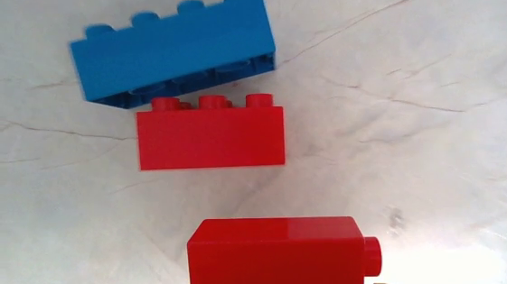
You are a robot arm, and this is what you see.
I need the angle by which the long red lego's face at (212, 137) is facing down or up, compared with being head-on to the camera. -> 2° down
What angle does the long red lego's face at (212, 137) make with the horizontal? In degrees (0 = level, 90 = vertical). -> 3°
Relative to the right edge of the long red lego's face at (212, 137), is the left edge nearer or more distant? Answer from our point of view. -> more distant
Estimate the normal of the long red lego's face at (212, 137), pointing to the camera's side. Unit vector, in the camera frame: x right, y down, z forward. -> [-0.08, 0.05, -1.00]
